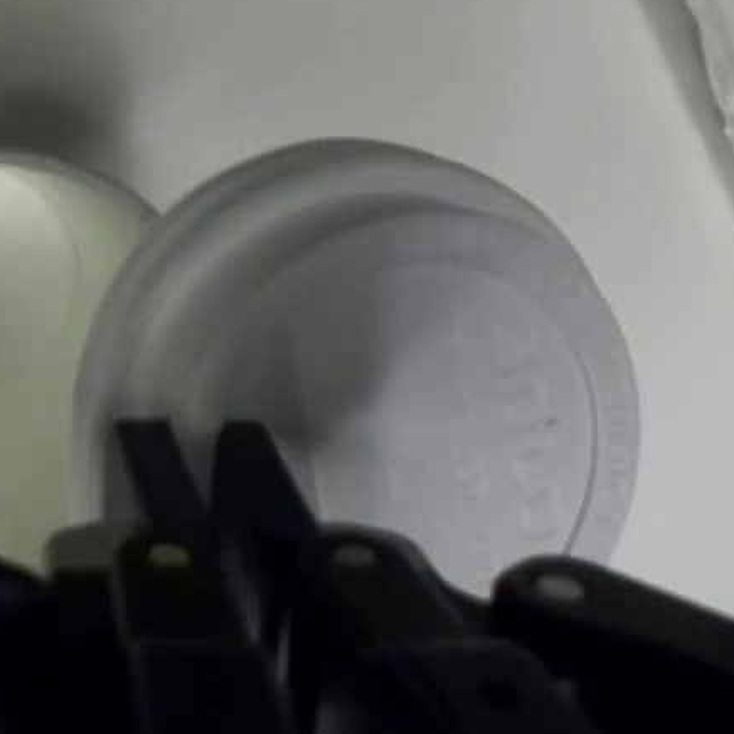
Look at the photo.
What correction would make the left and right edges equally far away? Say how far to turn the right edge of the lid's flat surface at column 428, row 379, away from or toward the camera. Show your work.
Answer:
Normal (right, down, forward): (0.43, 0.16, -0.89)
Result: turn it toward the camera by 28°
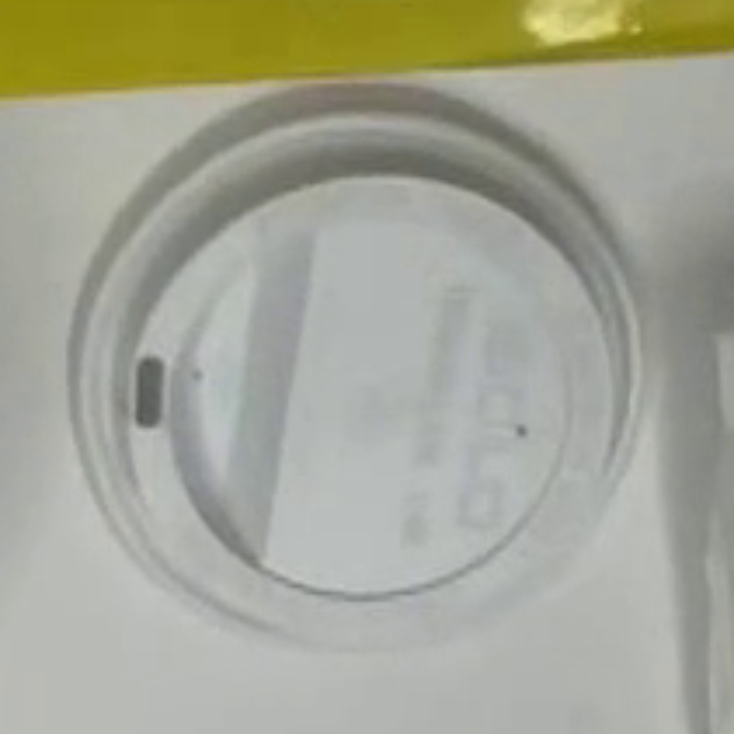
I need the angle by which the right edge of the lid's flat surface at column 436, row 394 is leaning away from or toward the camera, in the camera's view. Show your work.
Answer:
Normal (right, down, forward): (0.07, 0.32, -0.94)
Result: away by 6°
